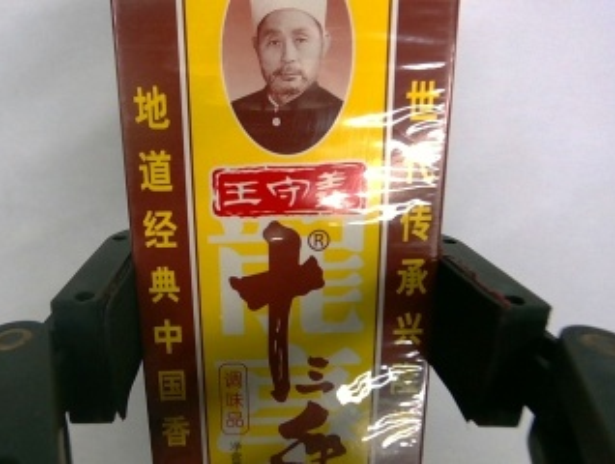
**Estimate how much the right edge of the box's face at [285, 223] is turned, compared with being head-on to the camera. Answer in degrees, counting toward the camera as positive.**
-6

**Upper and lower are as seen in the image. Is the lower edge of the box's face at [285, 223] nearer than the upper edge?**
no

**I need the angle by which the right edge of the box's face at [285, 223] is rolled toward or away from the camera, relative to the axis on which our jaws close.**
0 degrees

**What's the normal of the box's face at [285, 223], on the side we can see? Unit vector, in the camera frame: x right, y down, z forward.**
[0.16, 0.23, -0.96]

